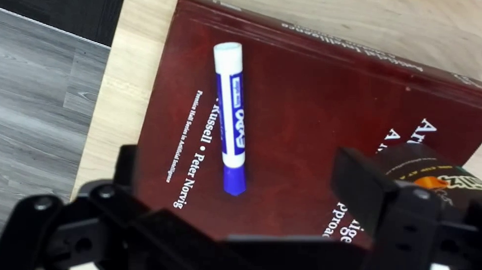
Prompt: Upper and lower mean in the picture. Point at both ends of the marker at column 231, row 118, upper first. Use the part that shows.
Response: column 228, row 42 and column 235, row 195

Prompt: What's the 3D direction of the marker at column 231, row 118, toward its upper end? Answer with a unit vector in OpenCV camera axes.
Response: x=-0.03, y=-0.88, z=-0.47

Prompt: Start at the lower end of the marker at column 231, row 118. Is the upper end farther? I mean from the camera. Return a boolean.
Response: False

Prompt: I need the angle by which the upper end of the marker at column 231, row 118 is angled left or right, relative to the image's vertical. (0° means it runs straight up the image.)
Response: 3 degrees left

